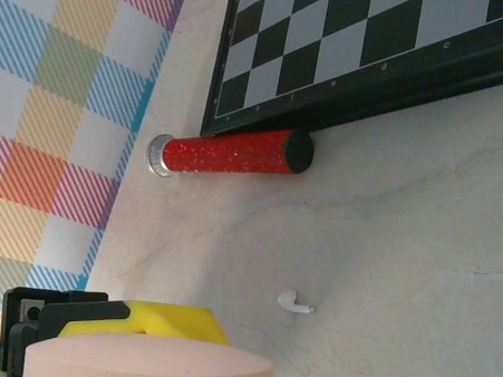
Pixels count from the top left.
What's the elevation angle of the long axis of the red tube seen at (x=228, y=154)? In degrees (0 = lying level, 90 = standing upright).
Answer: 2°
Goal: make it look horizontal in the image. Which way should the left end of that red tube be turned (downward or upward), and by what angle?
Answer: turn it upward by 3°
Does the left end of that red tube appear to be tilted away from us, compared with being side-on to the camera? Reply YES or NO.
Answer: YES
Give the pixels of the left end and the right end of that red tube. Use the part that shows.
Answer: (x=147, y=158) and (x=313, y=150)
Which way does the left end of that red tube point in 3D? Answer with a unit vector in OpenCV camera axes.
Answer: [-0.71, -0.04, 0.70]
